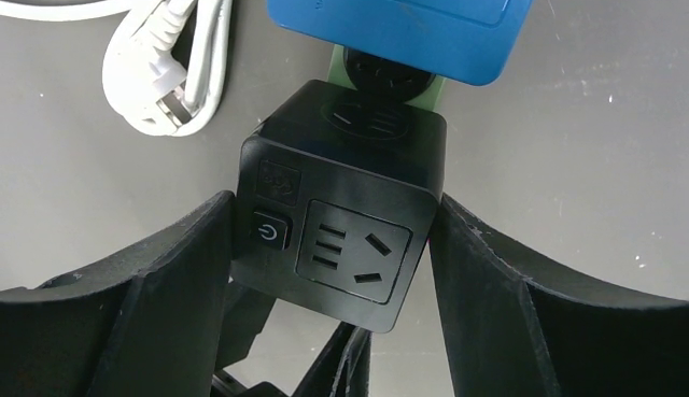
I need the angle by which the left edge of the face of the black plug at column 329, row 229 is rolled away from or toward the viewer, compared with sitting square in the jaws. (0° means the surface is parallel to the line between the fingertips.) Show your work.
Normal (right, down, forward): (-0.21, 0.51, -0.83)
Line between the fingertips: (1.00, 0.01, 0.01)
Result: 13 degrees away.

